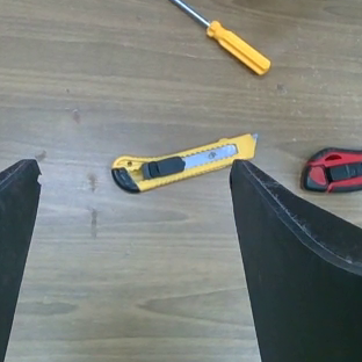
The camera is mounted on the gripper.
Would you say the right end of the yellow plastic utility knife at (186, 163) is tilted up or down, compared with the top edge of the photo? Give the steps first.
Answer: Ends: right (259, 144); left (114, 182)
Result: Up.
